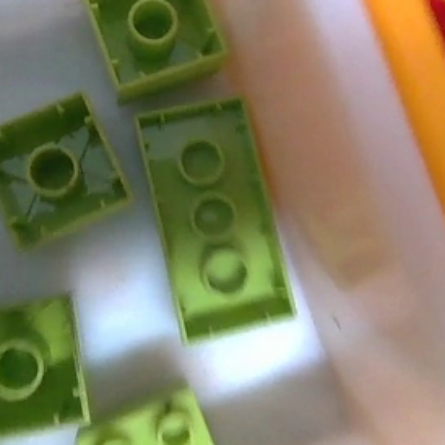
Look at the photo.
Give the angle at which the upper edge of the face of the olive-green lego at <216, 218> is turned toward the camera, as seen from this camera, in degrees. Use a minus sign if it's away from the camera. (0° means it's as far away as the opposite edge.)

0

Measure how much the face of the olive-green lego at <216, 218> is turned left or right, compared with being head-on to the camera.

6 degrees right

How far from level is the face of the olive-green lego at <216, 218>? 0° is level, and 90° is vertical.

3 degrees

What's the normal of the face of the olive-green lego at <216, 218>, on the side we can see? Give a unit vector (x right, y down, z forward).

[0.12, 0.00, -0.99]

